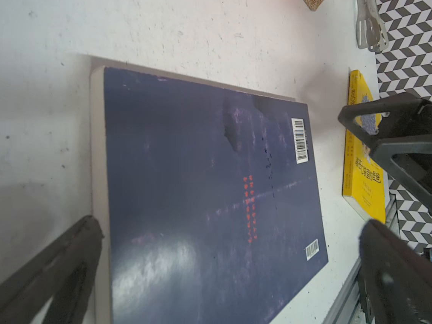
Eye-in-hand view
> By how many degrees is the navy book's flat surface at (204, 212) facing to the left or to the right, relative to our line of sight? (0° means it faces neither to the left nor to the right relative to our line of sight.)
47 degrees right.
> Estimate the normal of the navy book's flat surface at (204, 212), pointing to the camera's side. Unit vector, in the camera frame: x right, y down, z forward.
[0.76, -0.03, -0.65]
